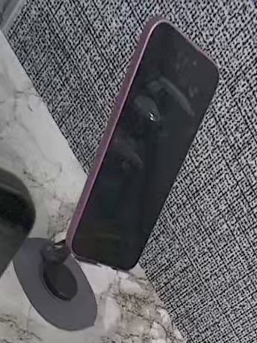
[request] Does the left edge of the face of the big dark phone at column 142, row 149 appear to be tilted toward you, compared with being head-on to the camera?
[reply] Yes.
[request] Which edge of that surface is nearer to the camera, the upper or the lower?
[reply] Upper.
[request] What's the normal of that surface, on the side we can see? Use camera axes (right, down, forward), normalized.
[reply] x=0.52, y=0.34, z=-0.78
